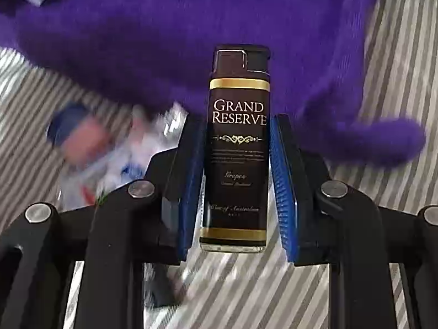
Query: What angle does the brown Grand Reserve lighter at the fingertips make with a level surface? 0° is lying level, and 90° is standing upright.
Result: 7 degrees
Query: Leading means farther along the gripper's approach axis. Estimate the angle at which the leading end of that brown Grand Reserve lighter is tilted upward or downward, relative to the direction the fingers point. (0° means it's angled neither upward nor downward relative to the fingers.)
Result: Upward by 48 degrees
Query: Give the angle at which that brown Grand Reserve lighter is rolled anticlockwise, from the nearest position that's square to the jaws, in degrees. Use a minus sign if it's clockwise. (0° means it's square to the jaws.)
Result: -2
